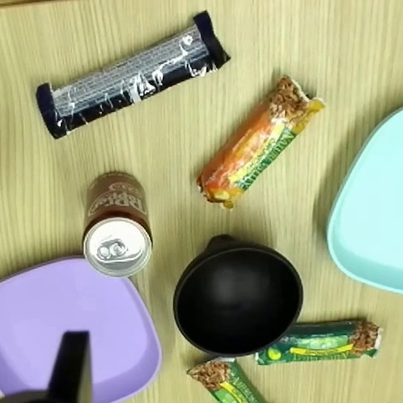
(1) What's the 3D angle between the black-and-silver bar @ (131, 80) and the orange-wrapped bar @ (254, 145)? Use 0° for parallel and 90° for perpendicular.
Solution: 27 deg
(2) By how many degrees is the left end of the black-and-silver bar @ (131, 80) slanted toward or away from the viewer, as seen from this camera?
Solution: away by 2 deg
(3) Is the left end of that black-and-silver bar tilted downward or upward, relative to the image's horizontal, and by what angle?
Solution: down by 26 deg
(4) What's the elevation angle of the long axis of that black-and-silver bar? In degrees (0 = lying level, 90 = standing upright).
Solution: 1 deg
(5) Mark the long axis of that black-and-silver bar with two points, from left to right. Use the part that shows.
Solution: (43, 122) and (222, 36)
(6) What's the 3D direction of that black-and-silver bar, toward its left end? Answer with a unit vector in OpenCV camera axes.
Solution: [-0.92, 0.39, 0.01]
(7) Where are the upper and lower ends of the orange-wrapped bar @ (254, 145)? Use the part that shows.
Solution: (307, 87) and (206, 199)
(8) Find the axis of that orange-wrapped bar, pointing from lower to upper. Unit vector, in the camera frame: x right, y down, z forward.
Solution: [0.66, -0.73, -0.18]
